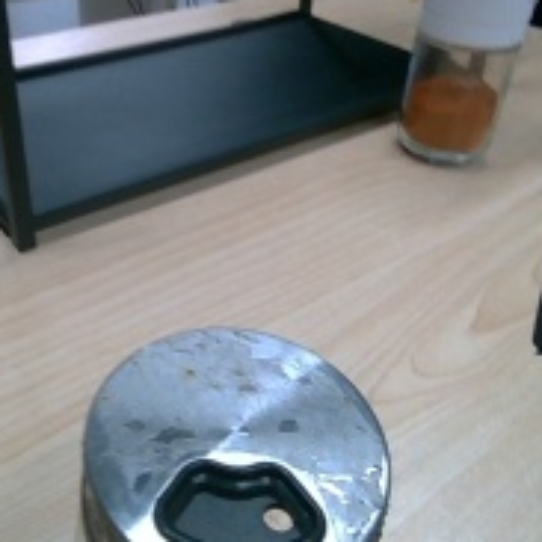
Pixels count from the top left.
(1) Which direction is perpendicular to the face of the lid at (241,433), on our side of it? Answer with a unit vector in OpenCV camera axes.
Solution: x=0.12, y=-0.77, z=-0.62
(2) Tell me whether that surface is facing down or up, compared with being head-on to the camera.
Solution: Up
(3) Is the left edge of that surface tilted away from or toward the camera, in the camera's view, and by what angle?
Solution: 7 degrees toward the camera
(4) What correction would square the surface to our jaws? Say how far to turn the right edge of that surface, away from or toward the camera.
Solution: Turn it 1 degree toward the camera
